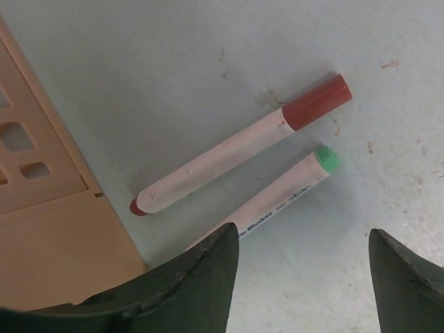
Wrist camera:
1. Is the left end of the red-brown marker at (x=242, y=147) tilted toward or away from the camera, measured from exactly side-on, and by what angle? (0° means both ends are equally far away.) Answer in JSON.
{"direction": "away", "degrees": 22}
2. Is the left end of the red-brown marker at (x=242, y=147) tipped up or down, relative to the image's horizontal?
Down.
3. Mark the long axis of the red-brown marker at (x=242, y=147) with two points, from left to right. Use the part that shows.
(x=131, y=211) and (x=347, y=86)
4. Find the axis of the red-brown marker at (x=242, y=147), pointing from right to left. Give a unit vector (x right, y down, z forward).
[-0.79, 0.46, 0.41]
